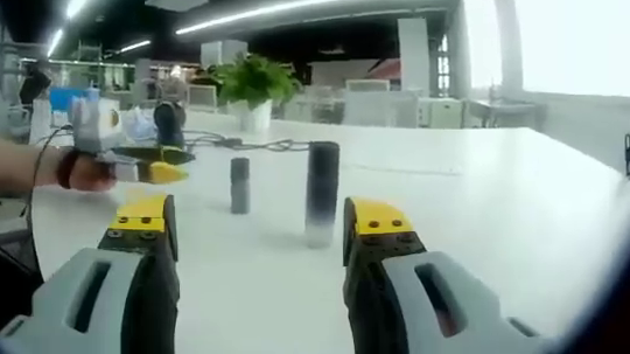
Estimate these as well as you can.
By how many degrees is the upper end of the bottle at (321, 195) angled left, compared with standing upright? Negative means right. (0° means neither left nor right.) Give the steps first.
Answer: Ends: upper (323, 141); lower (317, 248)
Axis, lower to upper (right, down, forward): (0.02, -0.94, -0.33)
Up: (0.01, -0.93, -0.37)
Result: 0
